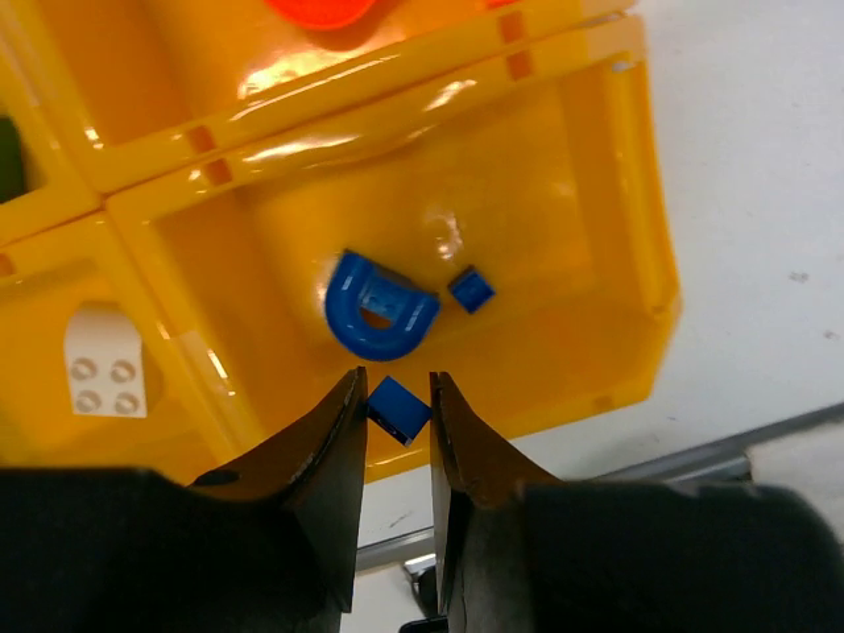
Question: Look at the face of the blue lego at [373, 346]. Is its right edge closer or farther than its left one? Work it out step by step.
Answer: Normal (right, down, forward): (-0.10, 0.25, -0.96)
Result: Closer

